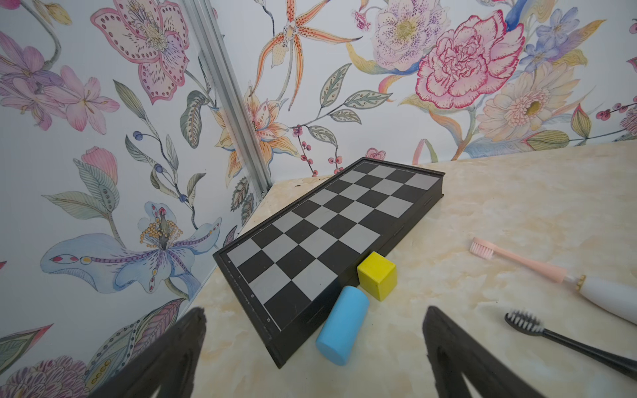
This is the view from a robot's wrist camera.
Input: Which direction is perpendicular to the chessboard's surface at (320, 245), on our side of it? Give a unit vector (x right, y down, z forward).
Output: x=-0.22, y=-0.84, z=-0.51
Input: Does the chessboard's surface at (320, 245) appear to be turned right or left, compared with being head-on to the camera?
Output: left
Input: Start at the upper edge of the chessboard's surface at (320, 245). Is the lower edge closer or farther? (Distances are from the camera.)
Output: closer
